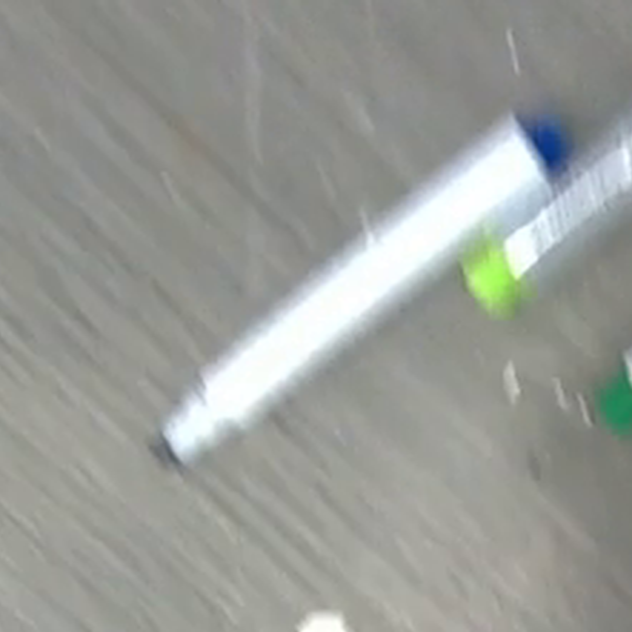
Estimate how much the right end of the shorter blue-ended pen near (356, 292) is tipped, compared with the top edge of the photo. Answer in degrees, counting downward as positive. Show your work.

Ends: right (559, 130); left (157, 452)
Result: -39

